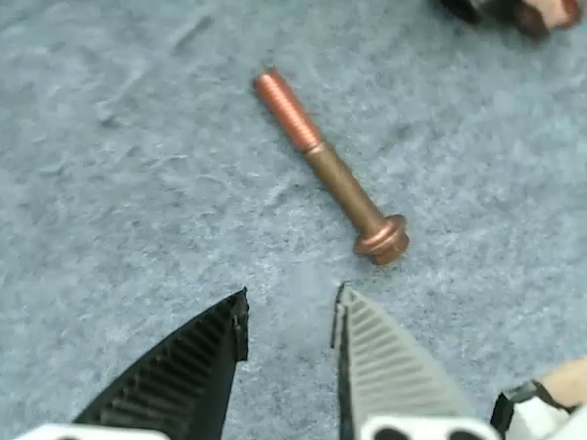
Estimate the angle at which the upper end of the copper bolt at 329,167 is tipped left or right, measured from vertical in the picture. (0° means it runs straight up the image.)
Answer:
36 deg left
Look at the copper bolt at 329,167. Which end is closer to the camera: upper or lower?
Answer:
upper
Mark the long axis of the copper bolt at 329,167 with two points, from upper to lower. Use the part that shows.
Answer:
261,74 and 396,258
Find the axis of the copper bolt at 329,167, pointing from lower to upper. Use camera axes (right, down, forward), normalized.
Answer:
x=-0.60, y=-0.76, z=-0.24
